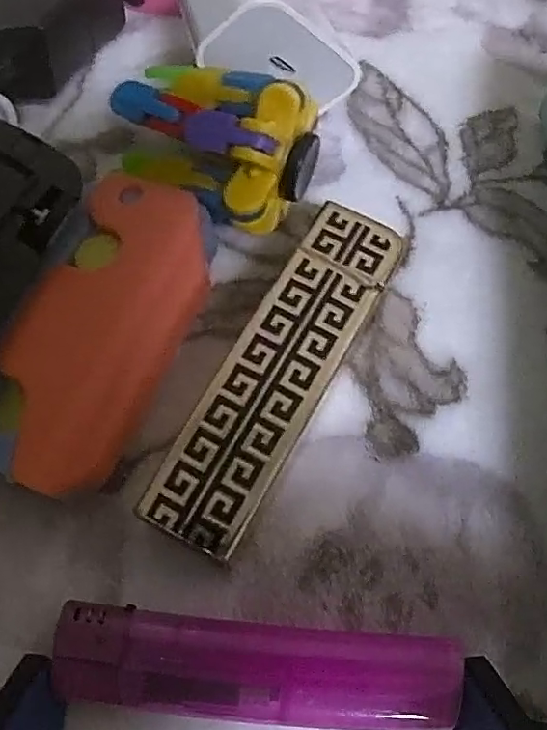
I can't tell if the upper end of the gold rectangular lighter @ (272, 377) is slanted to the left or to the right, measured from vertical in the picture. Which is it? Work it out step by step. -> Ends: upper (370, 216); lower (176, 541)
Result: Right
